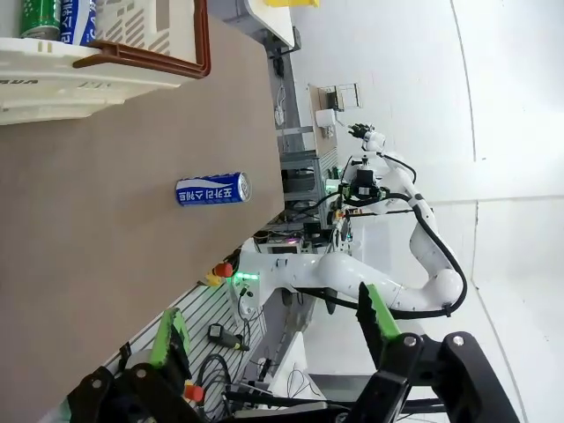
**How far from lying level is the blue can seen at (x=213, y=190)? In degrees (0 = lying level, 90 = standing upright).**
86°

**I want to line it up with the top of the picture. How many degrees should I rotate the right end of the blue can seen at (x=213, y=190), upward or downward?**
turn it 6° down

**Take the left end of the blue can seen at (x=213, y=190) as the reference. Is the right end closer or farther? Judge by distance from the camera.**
closer

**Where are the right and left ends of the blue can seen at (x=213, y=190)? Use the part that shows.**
(x=250, y=186) and (x=176, y=194)

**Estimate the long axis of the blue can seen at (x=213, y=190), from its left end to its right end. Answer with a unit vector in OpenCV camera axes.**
x=0.96, y=-0.06, z=-0.26

